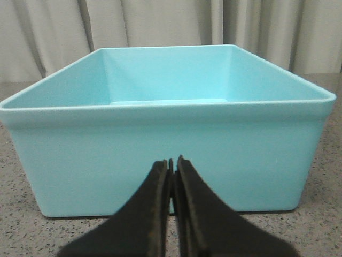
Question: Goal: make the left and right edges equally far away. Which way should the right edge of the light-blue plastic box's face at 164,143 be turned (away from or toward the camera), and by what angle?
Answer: turn it away from the camera by 1 degree

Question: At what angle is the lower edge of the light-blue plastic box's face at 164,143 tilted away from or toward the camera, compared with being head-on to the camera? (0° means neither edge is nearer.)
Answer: away by 33 degrees

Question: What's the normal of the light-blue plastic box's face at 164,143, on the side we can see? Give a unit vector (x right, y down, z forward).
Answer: [0.00, 0.49, -0.87]

